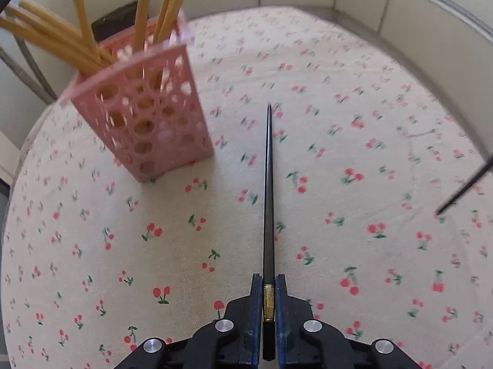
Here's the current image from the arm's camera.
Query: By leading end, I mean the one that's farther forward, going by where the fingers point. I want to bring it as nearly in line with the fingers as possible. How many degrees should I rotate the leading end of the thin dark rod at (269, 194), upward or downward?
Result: Turn it 50 degrees down
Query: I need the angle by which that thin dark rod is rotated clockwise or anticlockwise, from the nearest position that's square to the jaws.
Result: 0 degrees
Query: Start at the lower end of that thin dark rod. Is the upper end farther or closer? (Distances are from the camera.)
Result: Farther
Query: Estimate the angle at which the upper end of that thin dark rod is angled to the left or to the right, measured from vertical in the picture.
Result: 0 degrees
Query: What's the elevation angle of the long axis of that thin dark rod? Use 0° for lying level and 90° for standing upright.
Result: 4 degrees
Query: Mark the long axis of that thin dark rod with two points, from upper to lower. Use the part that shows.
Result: (269, 103) and (268, 285)
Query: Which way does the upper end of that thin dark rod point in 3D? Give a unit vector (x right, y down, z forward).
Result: x=0.05, y=-0.82, z=0.57
